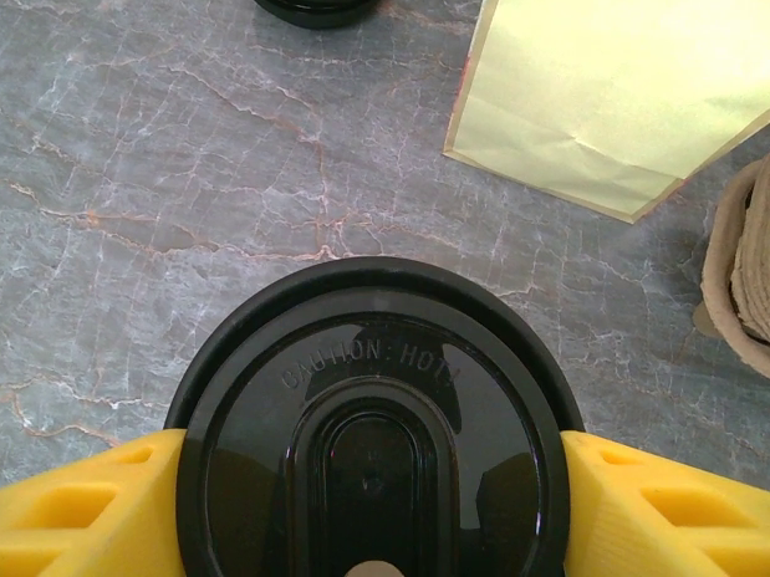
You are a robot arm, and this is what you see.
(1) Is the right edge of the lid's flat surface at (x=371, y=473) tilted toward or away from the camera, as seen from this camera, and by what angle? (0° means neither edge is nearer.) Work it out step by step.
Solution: Normal (right, down, forward): x=0.07, y=-0.23, z=-0.97
Result: Away by 3 degrees
